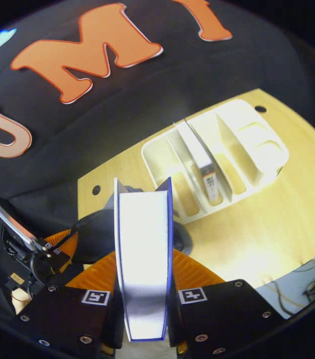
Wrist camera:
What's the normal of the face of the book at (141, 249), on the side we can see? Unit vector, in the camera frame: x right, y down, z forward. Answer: x=0.06, y=-0.25, z=-0.97
